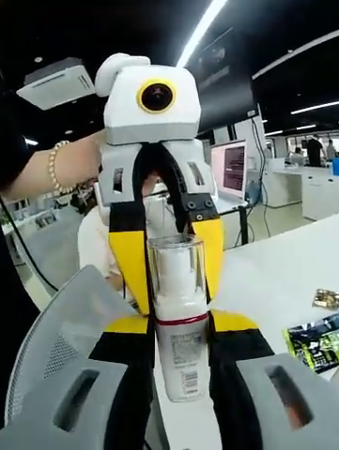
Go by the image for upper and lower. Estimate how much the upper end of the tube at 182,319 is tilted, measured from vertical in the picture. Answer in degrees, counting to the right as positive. -5
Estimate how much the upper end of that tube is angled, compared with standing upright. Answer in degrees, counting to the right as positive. 8
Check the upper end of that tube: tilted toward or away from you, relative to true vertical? away
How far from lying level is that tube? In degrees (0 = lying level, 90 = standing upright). 75 deg
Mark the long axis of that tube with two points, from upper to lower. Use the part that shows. 175,235 and 189,401
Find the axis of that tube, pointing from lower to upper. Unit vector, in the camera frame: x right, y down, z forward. x=-0.07, y=-1.00, z=-0.03
